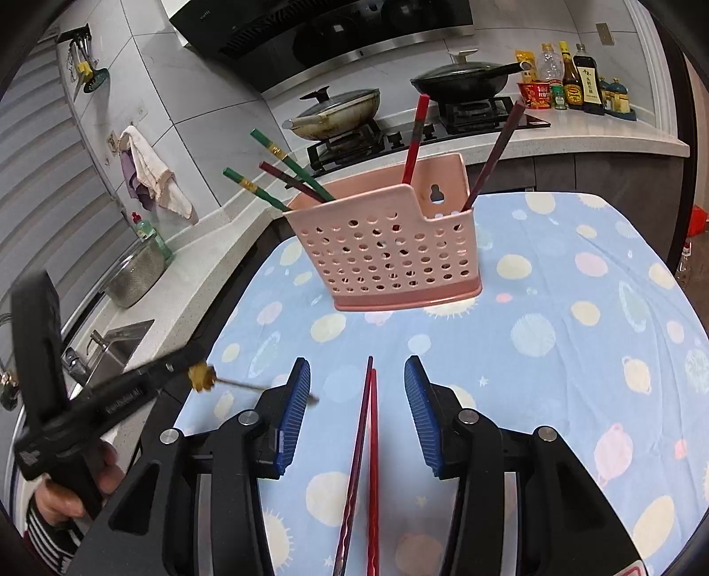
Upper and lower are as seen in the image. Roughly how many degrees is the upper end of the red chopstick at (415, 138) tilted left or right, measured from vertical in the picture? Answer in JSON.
{"direction": "right", "degrees": 12}

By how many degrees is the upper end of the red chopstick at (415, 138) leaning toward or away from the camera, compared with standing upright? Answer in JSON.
{"direction": "toward", "degrees": 7}

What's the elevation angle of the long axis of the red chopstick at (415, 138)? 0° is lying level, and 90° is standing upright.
63 deg.

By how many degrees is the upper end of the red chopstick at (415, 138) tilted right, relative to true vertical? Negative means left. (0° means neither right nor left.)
27

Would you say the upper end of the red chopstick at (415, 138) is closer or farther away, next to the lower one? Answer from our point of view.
Closer.

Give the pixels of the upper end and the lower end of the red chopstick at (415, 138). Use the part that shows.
(425, 94) and (406, 184)

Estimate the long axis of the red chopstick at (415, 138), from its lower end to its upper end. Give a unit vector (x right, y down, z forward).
x=0.08, y=-0.64, z=-0.76

